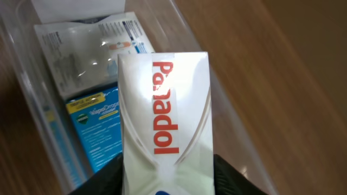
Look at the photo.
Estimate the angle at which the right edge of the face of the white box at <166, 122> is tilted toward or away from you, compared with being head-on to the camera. away from me by 3 degrees
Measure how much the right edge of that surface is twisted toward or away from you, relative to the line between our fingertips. away from me by 5 degrees
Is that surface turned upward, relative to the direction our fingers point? yes
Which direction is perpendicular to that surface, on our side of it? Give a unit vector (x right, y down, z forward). x=0.09, y=-0.16, z=-0.98
